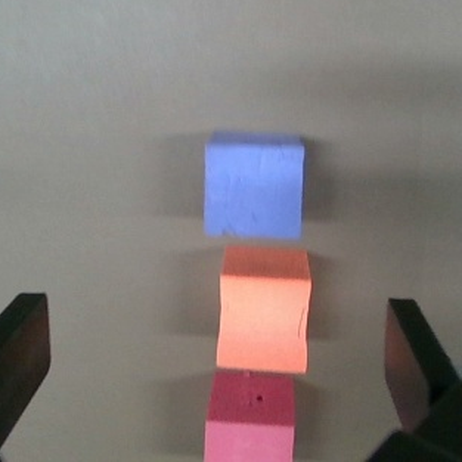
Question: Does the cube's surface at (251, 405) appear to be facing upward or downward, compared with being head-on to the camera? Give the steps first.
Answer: Normal (right, down, forward): (0.04, -0.94, -0.35)
Result: Up

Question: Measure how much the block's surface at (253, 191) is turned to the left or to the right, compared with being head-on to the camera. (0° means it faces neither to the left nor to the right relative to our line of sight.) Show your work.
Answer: Normal (right, down, forward): (-0.05, 0.33, -0.94)
Result: 1° left

